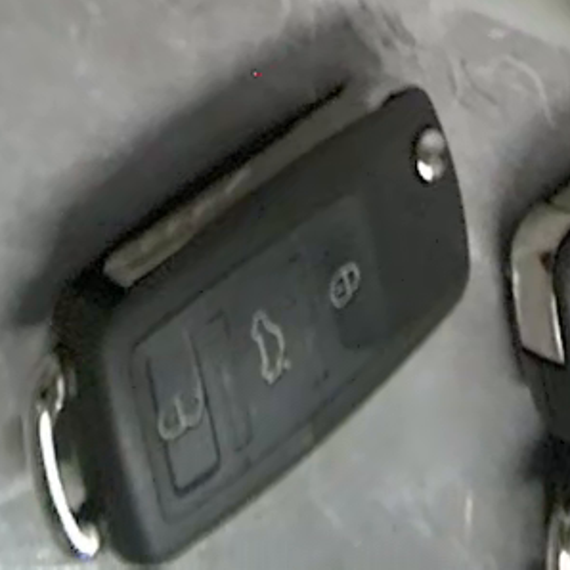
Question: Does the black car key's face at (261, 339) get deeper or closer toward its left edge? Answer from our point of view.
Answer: closer

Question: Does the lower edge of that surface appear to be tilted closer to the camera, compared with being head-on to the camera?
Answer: no

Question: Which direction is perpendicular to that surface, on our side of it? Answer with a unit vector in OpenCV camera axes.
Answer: x=0.62, y=0.27, z=-0.74

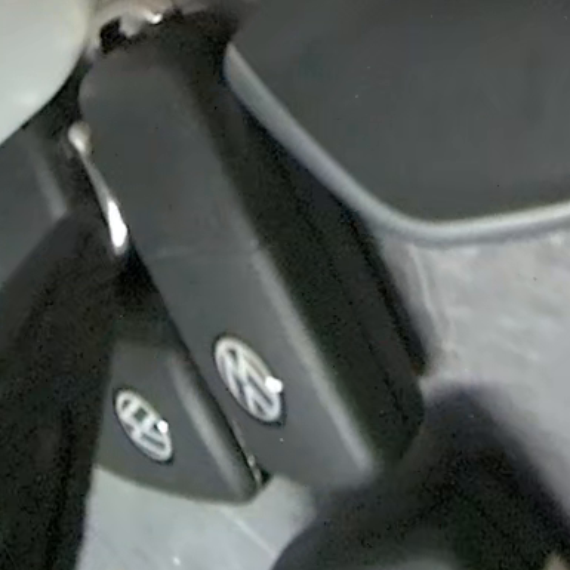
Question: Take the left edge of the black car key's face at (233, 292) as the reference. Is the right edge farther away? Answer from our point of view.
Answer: no

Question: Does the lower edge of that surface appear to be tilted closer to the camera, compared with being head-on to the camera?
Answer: no

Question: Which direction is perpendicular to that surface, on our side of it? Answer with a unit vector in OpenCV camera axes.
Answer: x=-0.59, y=0.60, z=-0.54

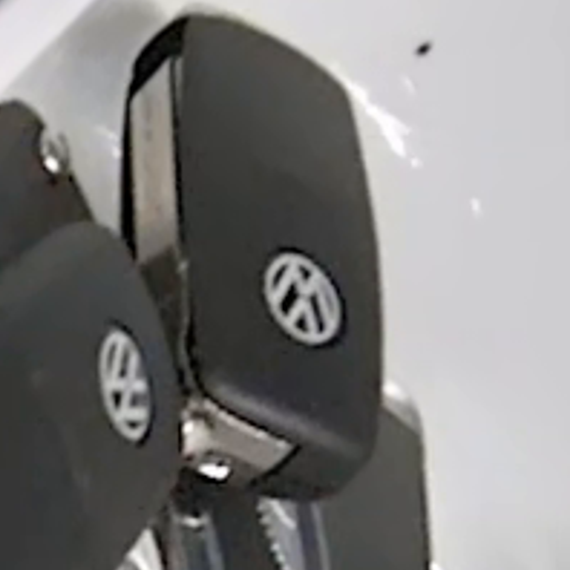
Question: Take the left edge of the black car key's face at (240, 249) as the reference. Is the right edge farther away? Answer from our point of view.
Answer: yes

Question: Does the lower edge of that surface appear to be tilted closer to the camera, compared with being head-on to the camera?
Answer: yes

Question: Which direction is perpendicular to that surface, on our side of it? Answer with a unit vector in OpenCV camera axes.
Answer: x=0.72, y=-0.47, z=-0.51

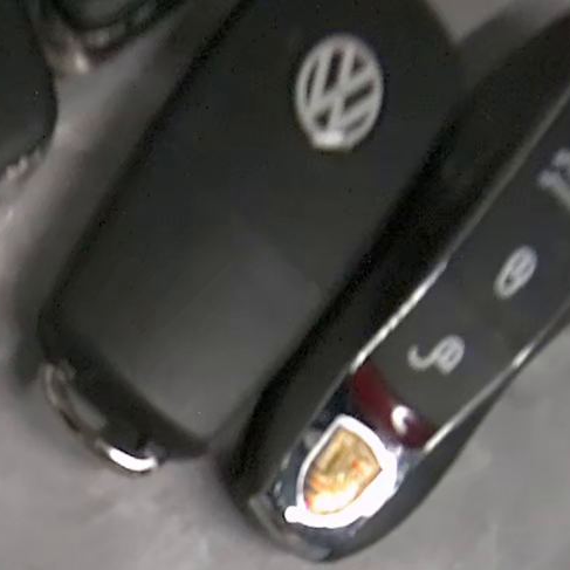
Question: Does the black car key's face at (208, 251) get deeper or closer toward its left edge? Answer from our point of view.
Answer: closer

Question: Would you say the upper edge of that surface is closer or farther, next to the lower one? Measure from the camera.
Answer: farther

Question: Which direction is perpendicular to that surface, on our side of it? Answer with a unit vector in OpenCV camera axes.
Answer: x=0.47, y=-0.27, z=-0.84

